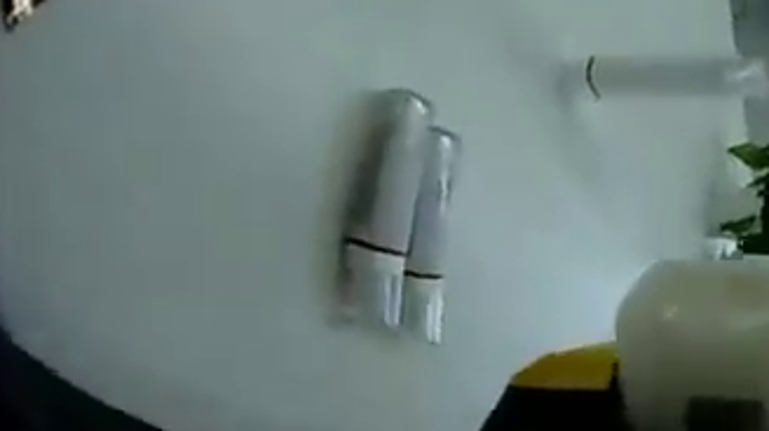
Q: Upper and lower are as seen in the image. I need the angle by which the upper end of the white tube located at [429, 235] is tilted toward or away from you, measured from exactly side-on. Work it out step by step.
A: Ends: upper [448, 131]; lower [419, 341]
Axis, lower to upper (right, down, forward): (0.20, -0.98, -0.03)
Result: toward by 3 deg
